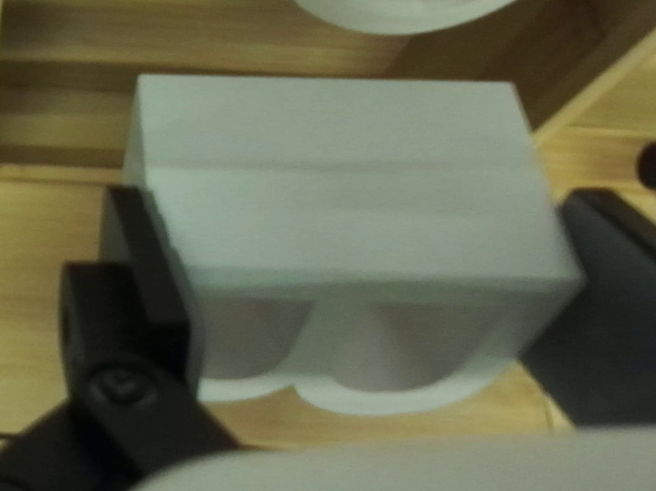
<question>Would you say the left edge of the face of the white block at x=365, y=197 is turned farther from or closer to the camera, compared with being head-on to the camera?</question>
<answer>closer to the camera</answer>
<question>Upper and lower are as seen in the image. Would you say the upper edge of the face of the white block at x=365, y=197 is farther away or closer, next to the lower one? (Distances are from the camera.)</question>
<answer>farther away</answer>
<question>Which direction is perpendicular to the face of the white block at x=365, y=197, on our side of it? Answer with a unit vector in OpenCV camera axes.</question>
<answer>x=0.27, y=-0.55, z=-0.79</answer>
